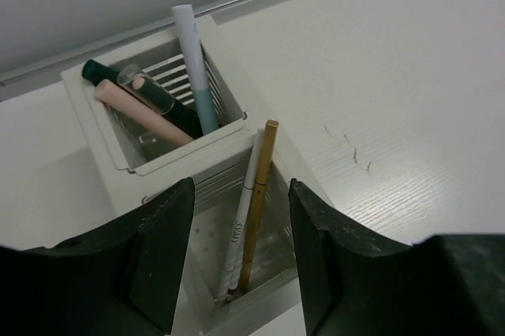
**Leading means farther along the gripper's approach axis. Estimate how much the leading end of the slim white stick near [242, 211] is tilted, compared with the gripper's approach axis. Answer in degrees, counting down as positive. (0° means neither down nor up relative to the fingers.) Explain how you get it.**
Ends: upper [261, 129]; lower [220, 303]
Axis, lower to upper (right, down, forward): [0.19, -0.82, -0.54]
Fingers: [0.00, -0.81, 0.59]
Result: -69

